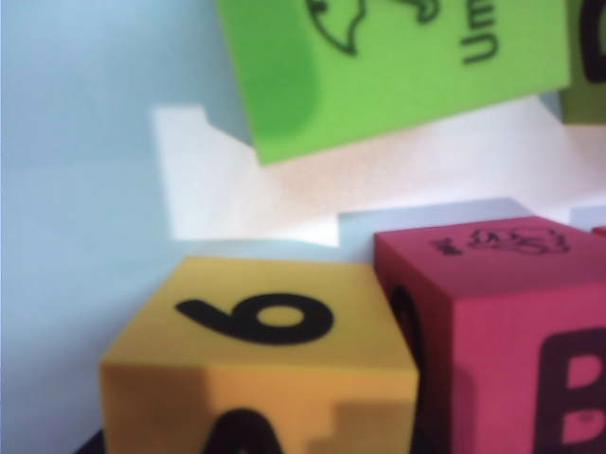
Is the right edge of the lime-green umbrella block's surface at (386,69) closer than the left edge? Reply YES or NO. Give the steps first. Normal (right, down, forward): x=0.13, y=0.25, z=-0.96
Result: NO
